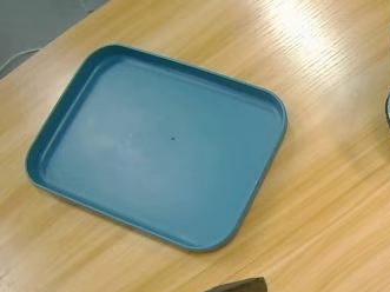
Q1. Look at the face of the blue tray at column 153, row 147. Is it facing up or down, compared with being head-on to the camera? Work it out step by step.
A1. Normal (right, down, forward): (-0.47, -0.51, -0.72)
Result: up

